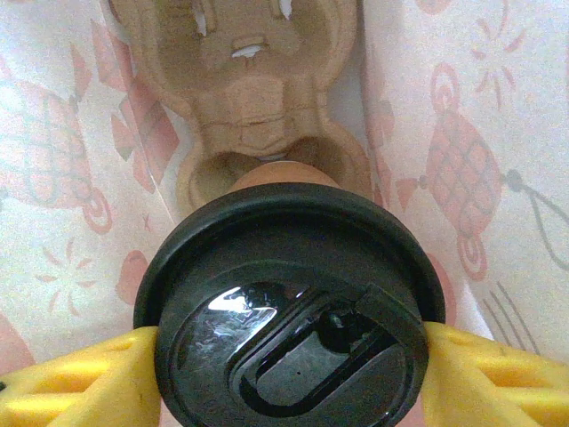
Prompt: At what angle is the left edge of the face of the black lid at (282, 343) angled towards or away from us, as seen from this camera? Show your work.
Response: Normal (right, down, forward): x=-0.01, y=0.32, z=-0.95
Result: 1 degree away from us

